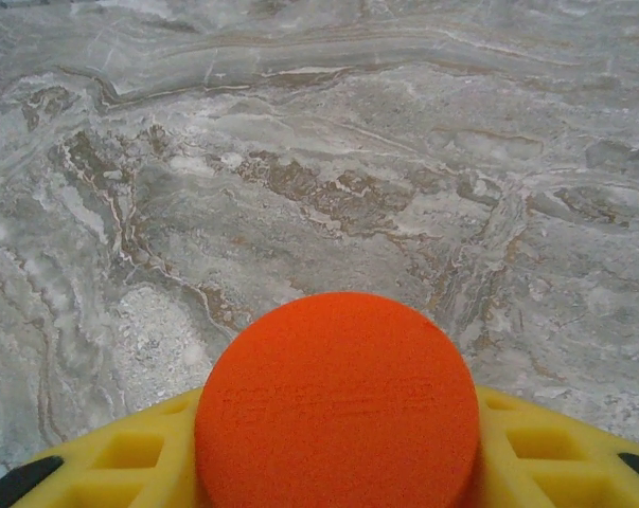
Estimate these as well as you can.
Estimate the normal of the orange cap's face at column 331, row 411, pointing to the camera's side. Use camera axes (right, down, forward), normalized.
(-0.11, -0.63, -0.77)
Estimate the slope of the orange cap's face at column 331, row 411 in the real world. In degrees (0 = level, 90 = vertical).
15 degrees.
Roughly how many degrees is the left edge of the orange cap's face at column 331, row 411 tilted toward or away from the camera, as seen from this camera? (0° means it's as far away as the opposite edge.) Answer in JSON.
{"direction": "away", "degrees": 5}
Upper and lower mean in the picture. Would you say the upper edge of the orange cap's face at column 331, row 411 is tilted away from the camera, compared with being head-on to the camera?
Yes.
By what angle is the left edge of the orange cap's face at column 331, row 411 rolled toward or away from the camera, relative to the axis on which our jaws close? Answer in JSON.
{"direction": "away", "degrees": 4}
